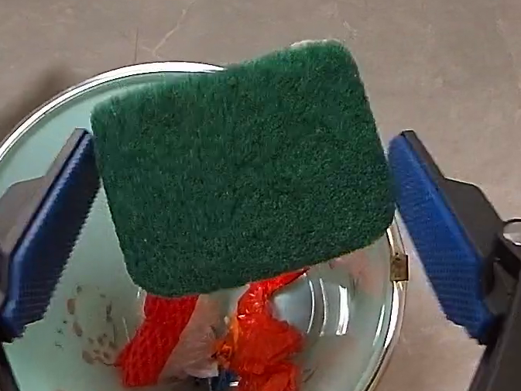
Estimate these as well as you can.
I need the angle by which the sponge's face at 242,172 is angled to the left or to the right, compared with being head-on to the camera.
To the right by 4°

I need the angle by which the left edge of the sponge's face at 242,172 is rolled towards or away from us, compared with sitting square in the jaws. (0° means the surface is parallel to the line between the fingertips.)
Towards us by 3°

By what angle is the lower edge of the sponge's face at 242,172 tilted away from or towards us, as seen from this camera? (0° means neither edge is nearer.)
Away from us by 1°

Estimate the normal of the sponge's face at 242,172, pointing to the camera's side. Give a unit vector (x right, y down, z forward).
[0.10, 0.07, -0.99]

